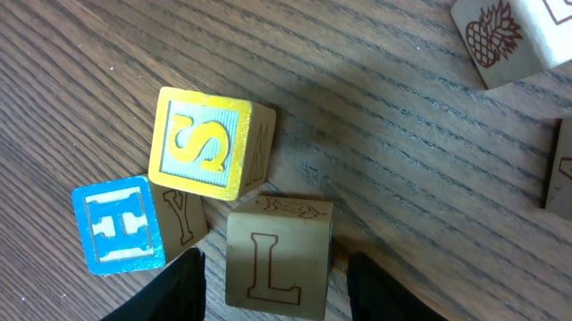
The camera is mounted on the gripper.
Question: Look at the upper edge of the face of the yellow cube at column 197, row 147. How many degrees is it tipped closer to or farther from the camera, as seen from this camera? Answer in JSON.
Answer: {"direction": "closer", "degrees": 2}

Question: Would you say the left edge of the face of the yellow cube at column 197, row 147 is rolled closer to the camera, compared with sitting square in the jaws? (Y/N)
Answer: N

